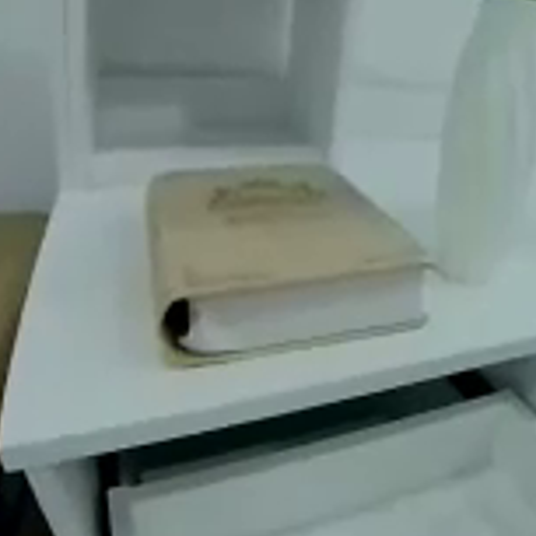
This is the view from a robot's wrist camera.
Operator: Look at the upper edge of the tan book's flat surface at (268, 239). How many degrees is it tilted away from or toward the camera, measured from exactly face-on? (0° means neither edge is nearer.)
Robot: Away by 66°.
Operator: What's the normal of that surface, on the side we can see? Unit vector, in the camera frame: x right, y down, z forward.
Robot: (-0.04, -0.89, -0.45)
